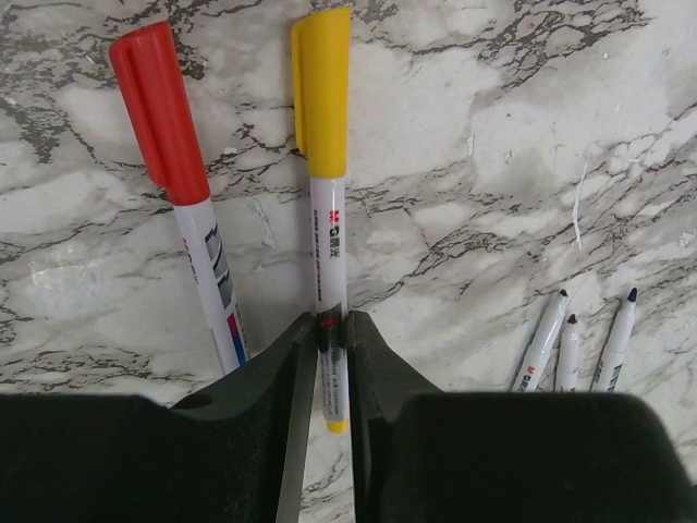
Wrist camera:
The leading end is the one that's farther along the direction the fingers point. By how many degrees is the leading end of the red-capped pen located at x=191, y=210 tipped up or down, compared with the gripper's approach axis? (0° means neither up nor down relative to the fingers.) up by 70°
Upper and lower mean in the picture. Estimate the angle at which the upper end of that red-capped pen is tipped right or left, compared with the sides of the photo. left by 17°
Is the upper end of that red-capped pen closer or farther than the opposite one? closer
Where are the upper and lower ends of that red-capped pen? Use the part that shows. x=134, y=24 and x=241, y=368
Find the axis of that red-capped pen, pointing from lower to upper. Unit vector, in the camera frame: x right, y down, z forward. (-0.11, -0.87, -0.49)
